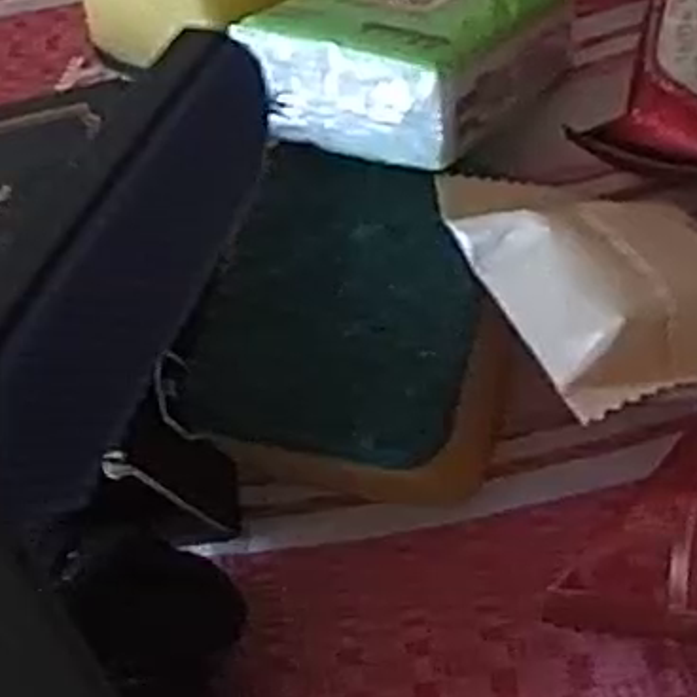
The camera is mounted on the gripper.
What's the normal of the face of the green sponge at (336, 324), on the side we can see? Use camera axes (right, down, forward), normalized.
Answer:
x=-0.33, y=-0.38, z=-0.86
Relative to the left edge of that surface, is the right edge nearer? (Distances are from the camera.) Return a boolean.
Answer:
True
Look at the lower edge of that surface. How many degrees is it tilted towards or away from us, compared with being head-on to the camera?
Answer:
Towards by 25 degrees.
